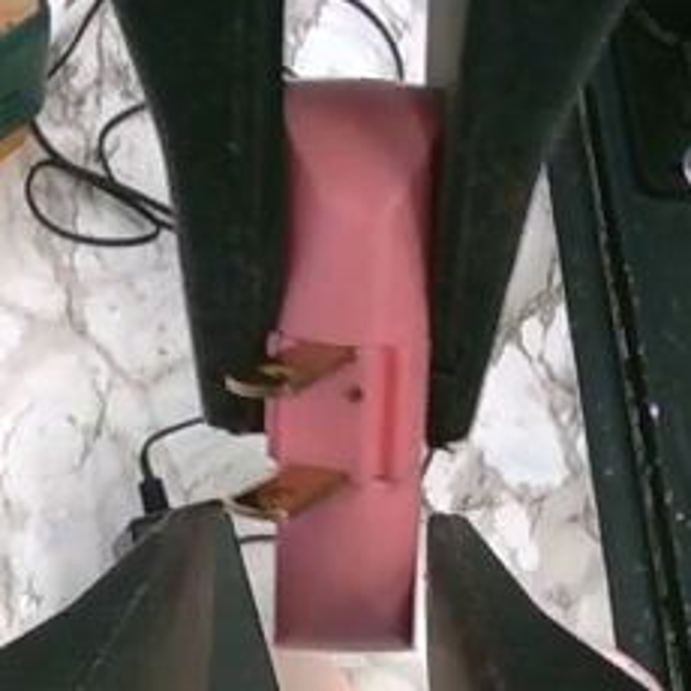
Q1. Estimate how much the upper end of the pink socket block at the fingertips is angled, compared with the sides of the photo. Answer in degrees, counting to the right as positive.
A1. 1

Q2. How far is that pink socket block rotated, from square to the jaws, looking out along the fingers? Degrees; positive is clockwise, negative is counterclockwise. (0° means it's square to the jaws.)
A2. 1

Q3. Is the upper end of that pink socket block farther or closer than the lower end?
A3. closer

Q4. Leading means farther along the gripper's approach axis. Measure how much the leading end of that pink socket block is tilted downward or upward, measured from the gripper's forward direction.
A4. upward by 56 degrees

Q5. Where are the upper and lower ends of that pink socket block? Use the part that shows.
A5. (x=364, y=83) and (x=356, y=647)

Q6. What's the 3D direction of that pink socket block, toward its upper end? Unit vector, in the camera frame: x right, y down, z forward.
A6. [0.01, -0.97, -0.23]

